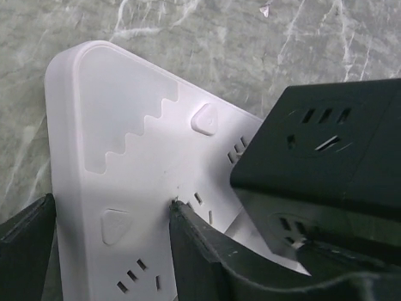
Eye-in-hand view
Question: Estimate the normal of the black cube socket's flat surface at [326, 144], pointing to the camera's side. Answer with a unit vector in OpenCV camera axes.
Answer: x=-0.51, y=-0.62, z=-0.60

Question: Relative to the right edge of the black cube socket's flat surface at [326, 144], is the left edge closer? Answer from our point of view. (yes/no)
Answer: no

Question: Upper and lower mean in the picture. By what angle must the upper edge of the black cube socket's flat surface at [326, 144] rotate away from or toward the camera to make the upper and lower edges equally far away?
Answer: turn it 41 degrees toward the camera

